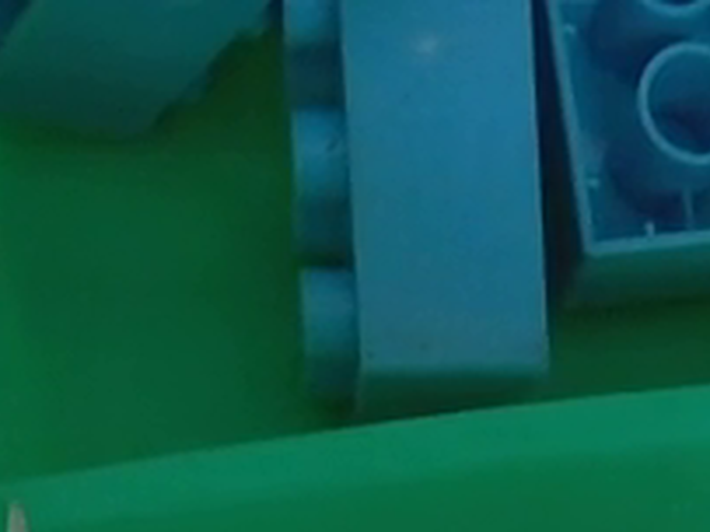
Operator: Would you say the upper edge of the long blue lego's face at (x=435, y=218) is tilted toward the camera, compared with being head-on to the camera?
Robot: No
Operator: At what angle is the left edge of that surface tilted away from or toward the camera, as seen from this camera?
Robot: Toward by 5°
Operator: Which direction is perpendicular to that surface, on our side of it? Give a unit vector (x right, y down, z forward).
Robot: x=0.03, y=-0.31, z=-0.95
